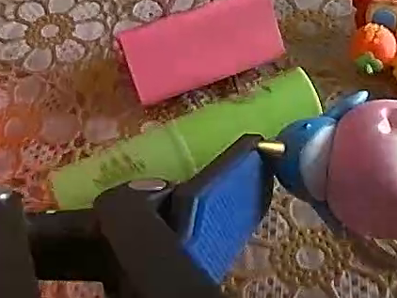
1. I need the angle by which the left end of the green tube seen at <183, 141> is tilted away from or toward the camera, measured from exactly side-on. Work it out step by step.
Ends: left <51, 191>; right <315, 89>
Axis, right to left (right, down, forward): [-0.91, 0.36, 0.19]
Result: Away by 12°.
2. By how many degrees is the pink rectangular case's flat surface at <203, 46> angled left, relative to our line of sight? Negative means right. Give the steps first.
Normal (right, down, forward): [0.24, 0.44, -0.87]
Result: -15
